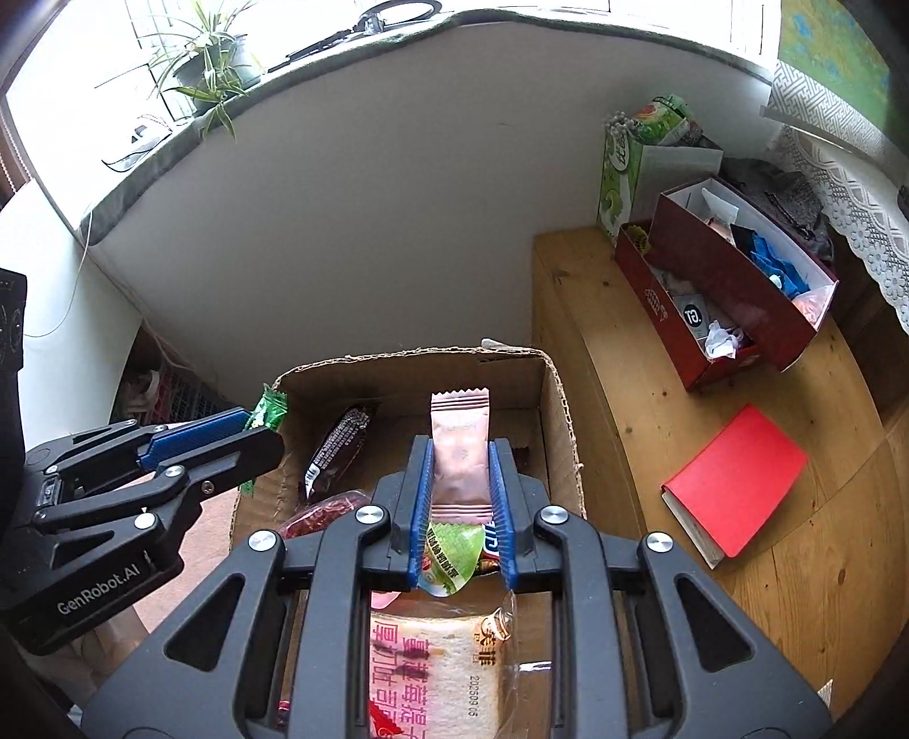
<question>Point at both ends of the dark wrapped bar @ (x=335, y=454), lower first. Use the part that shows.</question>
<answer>(x=304, y=504) and (x=366, y=405)</answer>
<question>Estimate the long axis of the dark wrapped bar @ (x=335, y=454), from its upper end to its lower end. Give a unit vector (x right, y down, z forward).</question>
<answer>(-0.48, 0.80, -0.36)</answer>
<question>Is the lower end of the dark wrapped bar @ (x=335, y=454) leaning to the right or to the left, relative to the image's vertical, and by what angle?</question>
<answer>To the left by 32°</answer>
